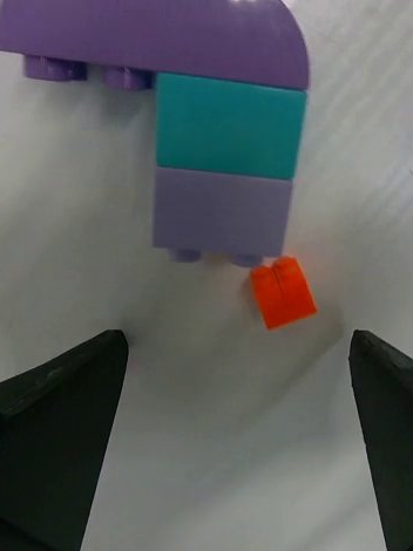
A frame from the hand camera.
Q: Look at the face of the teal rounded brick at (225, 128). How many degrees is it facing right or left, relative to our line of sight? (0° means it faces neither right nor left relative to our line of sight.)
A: 3 degrees right
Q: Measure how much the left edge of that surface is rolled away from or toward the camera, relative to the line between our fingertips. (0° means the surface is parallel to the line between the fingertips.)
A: 6 degrees toward the camera
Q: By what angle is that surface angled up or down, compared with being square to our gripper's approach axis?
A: 26 degrees up
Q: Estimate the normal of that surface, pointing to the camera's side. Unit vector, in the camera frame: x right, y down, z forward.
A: [0.01, 0.39, -0.92]
